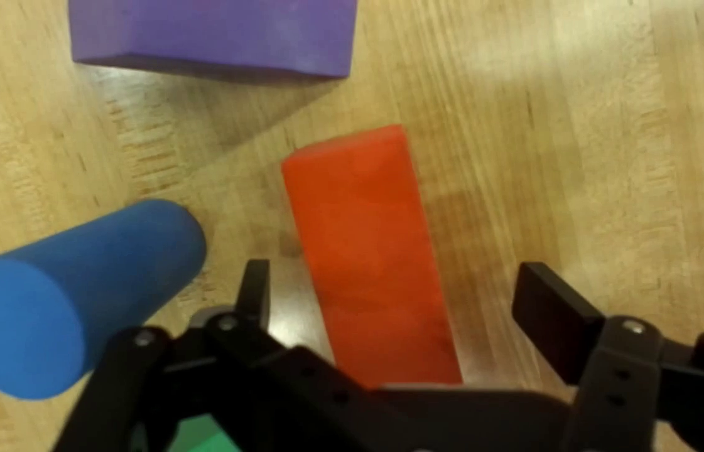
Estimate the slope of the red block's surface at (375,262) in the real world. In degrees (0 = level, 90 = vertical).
3 deg
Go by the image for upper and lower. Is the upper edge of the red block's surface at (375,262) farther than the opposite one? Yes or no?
no
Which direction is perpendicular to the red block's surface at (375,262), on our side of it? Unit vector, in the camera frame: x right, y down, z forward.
[-0.11, 0.27, -0.96]
